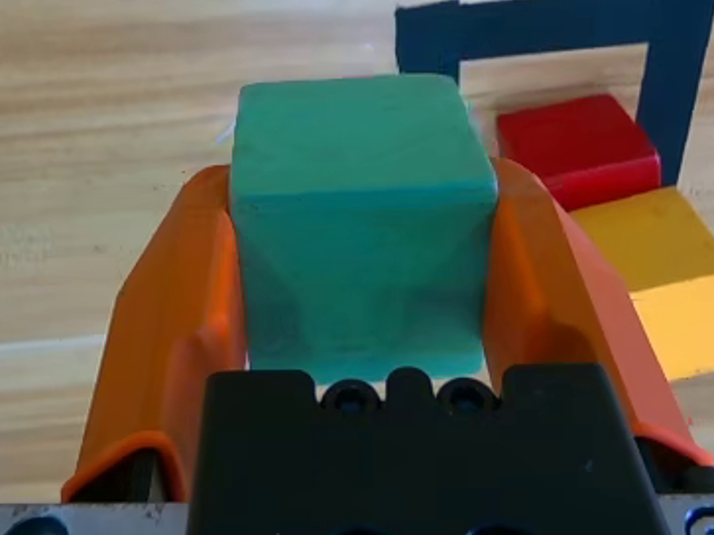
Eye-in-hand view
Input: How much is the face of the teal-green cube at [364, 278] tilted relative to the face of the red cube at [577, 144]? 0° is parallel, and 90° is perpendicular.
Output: 84 degrees
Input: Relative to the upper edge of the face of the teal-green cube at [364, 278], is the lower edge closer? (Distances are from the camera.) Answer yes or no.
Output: no
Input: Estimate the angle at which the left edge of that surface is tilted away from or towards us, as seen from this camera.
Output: towards by 4 degrees
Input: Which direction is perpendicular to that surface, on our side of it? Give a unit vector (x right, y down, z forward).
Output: [0.06, 0.57, -0.82]
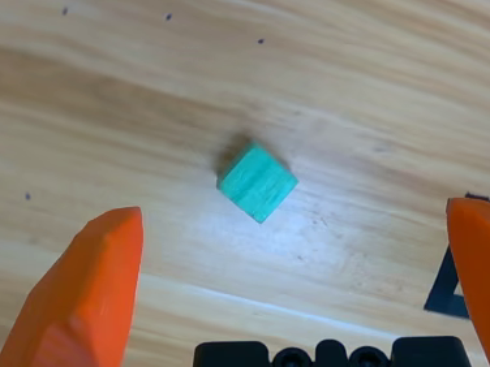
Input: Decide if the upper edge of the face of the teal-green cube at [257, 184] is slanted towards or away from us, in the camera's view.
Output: towards
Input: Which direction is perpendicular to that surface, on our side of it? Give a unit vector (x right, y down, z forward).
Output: [0.04, 0.18, -0.98]
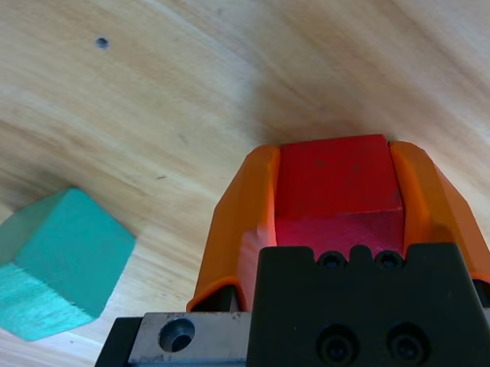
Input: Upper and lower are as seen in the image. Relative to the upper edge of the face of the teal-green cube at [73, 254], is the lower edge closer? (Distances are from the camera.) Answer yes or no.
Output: yes
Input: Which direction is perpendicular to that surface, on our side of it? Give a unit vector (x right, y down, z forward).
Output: [0.80, -0.34, -0.49]
